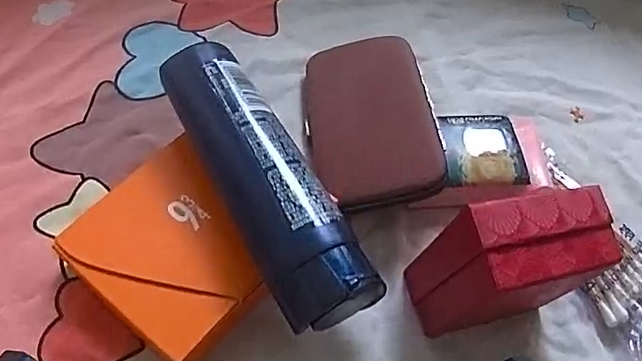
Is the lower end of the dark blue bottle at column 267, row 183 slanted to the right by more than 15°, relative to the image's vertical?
Yes.
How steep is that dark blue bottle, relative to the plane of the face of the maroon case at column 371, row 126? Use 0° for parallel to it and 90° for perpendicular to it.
12°.
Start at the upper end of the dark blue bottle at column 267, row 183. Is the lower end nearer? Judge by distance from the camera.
Yes.
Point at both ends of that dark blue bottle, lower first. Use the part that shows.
column 342, row 321 and column 191, row 45
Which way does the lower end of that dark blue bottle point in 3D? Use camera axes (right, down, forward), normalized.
x=0.47, y=0.78, z=-0.41
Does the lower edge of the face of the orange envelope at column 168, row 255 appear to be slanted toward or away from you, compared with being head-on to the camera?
Toward.
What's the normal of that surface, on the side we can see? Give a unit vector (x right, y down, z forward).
x=0.16, y=-0.55, z=-0.82
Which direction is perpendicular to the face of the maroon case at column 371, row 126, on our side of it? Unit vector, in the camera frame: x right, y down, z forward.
x=-0.23, y=-0.55, z=-0.80
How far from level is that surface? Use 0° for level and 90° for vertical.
22°.
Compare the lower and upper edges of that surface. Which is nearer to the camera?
Lower.
